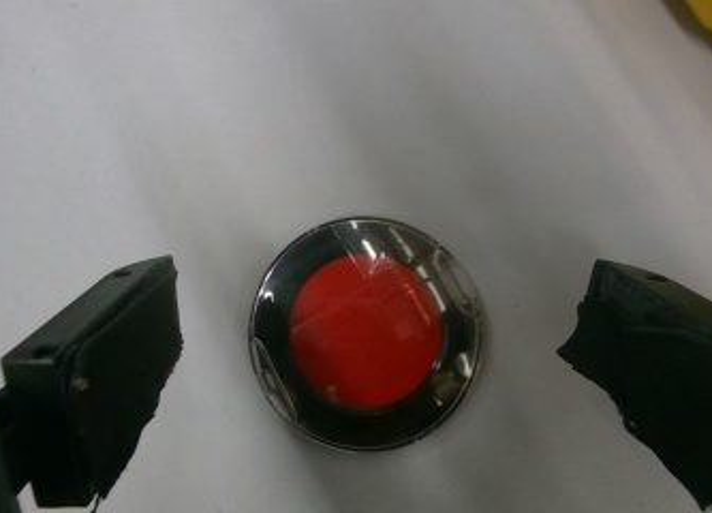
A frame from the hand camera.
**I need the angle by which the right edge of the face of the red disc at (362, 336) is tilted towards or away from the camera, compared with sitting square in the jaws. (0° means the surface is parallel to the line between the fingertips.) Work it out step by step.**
Normal (right, down, forward): [0.03, -0.12, -0.99]
Line between the fingertips: [1.00, 0.01, 0.06]
Result: 2 deg towards the camera

